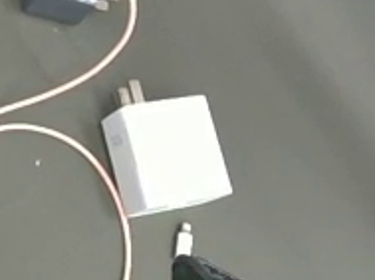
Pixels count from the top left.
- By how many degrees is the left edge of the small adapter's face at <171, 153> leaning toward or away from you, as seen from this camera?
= 30° toward
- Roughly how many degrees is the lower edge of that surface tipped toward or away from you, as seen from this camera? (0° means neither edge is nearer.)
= 17° toward
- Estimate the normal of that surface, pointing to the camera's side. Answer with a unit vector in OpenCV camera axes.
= [0.50, -0.28, -0.82]
